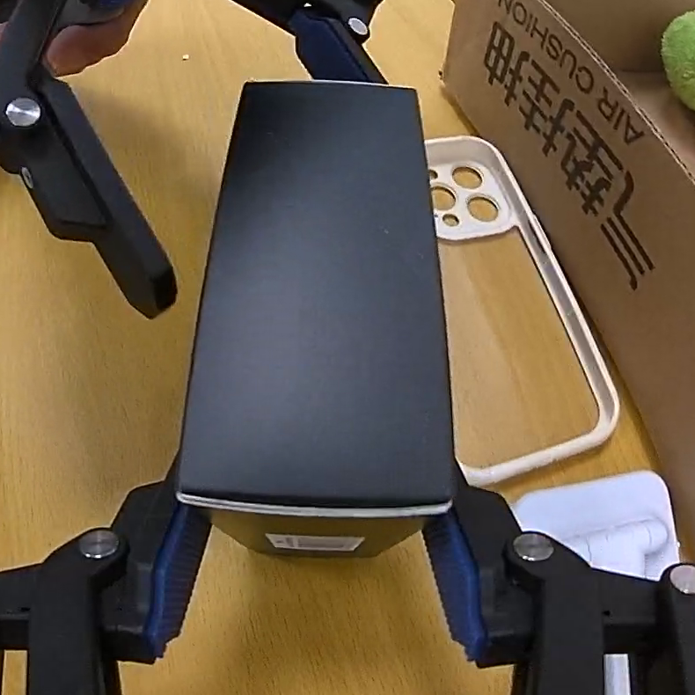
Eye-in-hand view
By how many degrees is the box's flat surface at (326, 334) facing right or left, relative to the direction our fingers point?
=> Right by 2°
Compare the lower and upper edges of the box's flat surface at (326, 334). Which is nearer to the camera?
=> Lower
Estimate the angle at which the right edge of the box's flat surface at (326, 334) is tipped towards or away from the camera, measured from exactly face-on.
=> Away by 3°
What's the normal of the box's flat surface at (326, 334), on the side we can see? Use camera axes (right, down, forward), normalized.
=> (0.08, -0.35, -0.93)
